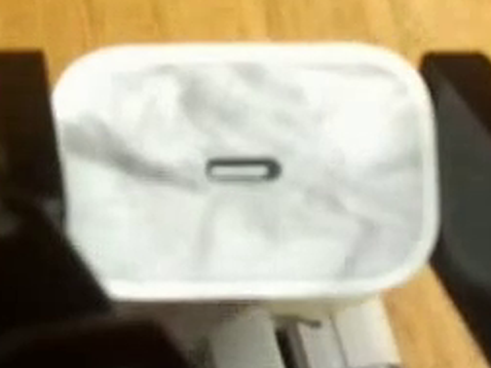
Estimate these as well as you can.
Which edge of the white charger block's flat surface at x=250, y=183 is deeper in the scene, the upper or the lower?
upper
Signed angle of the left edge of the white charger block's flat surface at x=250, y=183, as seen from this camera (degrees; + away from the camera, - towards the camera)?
-6
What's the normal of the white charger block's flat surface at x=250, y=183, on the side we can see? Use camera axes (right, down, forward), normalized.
[0.10, -0.20, -0.97]
